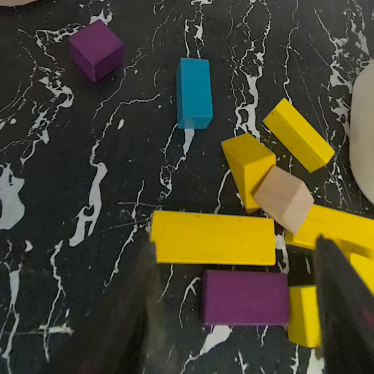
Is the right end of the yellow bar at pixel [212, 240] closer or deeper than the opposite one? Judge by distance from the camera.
Deeper
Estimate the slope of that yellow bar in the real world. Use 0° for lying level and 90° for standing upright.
0°
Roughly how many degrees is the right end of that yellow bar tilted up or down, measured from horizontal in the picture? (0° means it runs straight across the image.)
Down by 3°
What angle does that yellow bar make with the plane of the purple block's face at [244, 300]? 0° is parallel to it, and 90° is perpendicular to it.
0°
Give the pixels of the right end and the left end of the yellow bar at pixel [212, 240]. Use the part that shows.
[275, 244] and [149, 236]
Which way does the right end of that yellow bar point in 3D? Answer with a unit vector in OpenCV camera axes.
[0.98, 0.11, 0.14]
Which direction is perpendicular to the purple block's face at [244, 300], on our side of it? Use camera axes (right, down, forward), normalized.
[0.16, -0.21, -0.96]
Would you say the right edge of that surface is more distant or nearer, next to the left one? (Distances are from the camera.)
More distant
